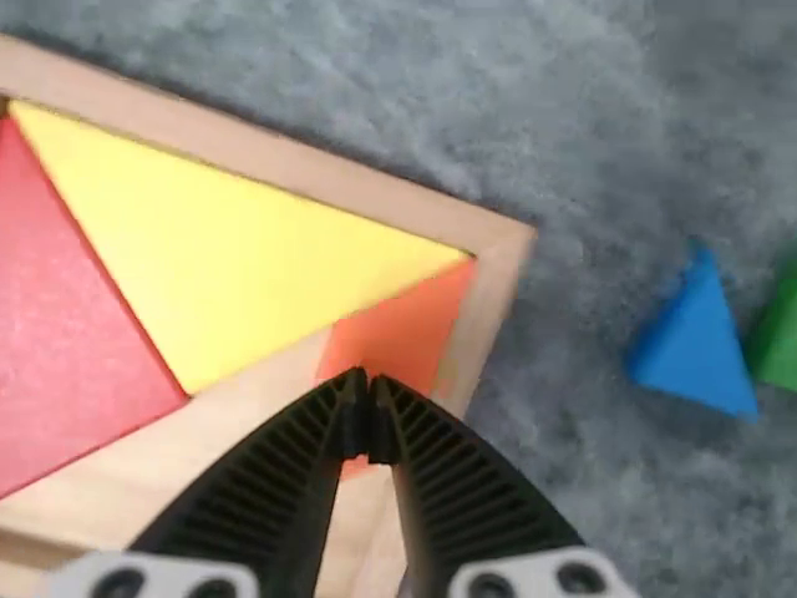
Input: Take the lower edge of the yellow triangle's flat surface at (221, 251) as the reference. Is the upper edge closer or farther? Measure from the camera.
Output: closer
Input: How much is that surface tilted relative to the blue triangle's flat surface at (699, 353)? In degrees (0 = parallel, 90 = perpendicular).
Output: 3°
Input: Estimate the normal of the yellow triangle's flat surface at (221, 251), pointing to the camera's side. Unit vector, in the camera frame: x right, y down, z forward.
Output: x=0.05, y=0.22, z=-0.97
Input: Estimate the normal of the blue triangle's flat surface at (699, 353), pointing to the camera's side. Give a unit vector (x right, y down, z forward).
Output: x=0.04, y=0.27, z=-0.96
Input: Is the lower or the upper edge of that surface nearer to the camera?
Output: the upper edge
